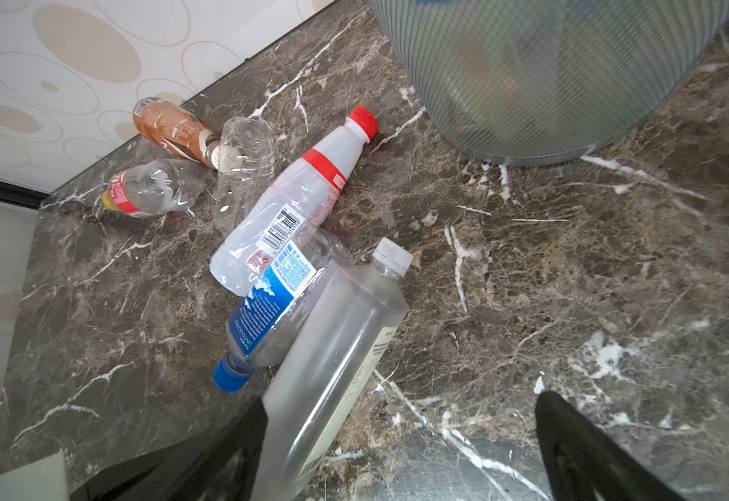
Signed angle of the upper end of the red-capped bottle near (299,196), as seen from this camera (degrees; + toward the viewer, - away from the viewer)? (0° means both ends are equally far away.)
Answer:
-1
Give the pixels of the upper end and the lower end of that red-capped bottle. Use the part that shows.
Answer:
(374,117) and (218,283)
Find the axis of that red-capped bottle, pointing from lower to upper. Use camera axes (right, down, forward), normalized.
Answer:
(0.68, -0.73, 0.04)
